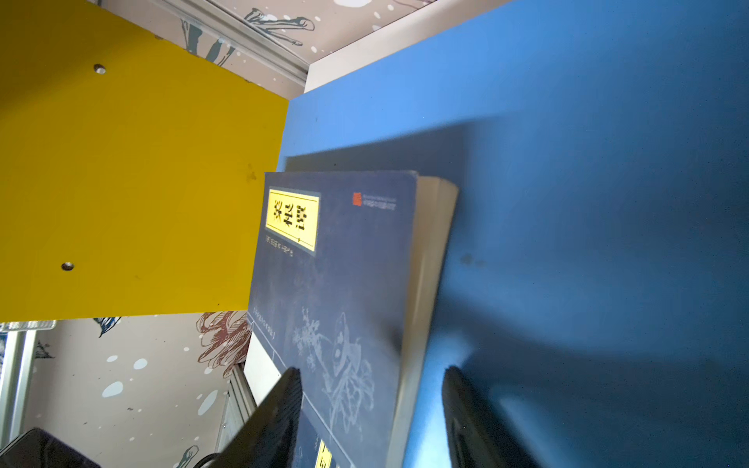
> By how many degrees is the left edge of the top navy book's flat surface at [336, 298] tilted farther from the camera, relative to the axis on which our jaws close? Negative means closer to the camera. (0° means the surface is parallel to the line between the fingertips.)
50
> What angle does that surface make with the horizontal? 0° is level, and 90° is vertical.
2°.
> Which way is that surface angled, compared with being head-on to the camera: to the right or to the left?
Left.
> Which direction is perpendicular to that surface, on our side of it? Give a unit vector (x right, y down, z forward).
x=-0.75, y=-0.07, z=-0.65
